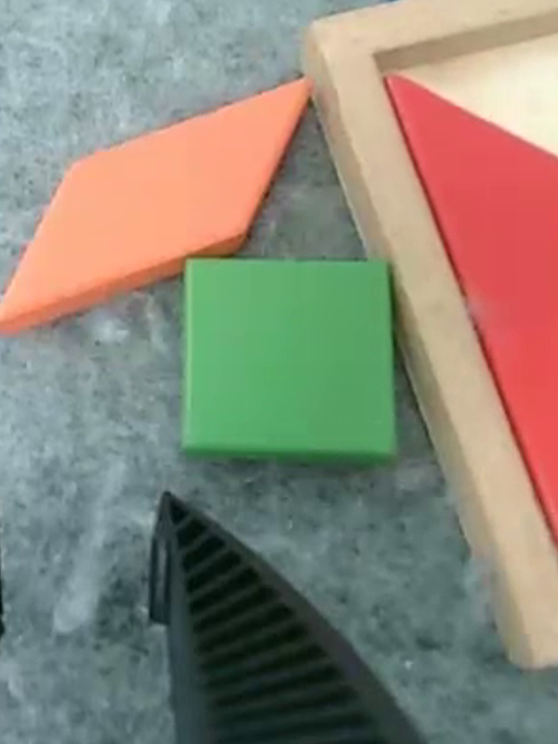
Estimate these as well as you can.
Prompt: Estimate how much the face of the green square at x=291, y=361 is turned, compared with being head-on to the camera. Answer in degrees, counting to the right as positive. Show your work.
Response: Normal (right, down, forward): [0.21, -0.30, -0.93]
Result: 14

